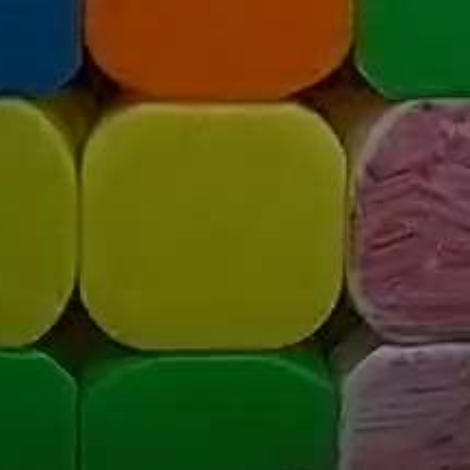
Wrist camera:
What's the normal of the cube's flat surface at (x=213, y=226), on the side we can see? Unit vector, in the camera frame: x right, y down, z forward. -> (0.07, 0.32, -0.95)
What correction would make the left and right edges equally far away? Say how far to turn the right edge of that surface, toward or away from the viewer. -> Turn it 3 degrees toward the viewer
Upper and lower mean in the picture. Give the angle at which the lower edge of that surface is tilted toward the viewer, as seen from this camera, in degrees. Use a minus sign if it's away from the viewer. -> -18
